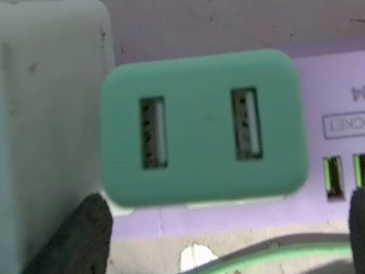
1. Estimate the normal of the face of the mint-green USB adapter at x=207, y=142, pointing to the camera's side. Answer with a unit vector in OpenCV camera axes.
[-0.15, 0.22, -0.96]
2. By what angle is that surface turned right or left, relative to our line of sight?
5° left
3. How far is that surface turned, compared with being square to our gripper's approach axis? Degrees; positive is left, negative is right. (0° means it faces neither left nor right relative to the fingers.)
2
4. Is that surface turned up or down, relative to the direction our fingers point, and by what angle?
35° up
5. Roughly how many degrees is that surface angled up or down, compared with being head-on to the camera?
14° down
